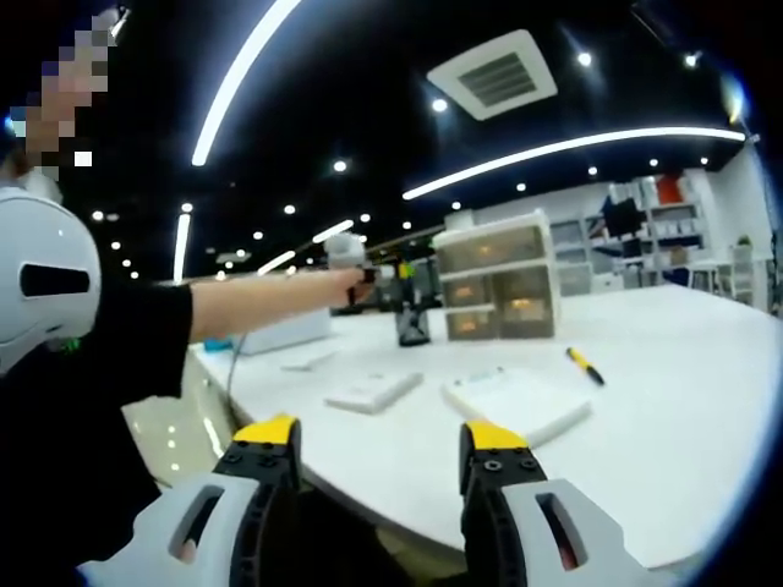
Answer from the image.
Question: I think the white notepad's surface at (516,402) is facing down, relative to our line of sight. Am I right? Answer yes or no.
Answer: no

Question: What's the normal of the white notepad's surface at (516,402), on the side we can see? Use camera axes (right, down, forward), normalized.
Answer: (-0.14, -0.99, -0.01)

